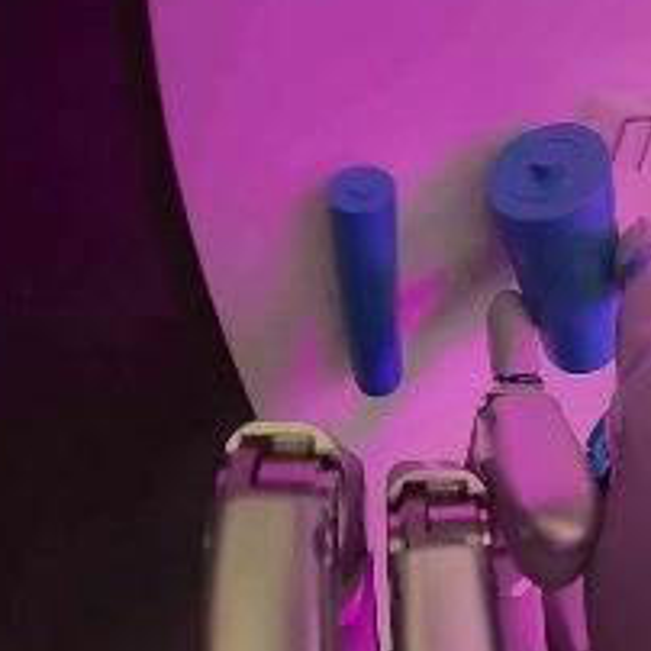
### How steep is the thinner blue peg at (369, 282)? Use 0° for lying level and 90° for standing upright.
1°

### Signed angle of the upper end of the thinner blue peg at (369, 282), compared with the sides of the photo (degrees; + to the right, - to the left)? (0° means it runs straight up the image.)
-5

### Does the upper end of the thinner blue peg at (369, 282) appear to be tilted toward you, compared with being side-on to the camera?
yes

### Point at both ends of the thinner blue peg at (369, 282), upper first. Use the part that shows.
(362, 165) and (381, 396)

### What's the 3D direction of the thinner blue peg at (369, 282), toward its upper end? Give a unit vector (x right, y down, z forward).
x=-0.17, y=-0.71, z=-0.68

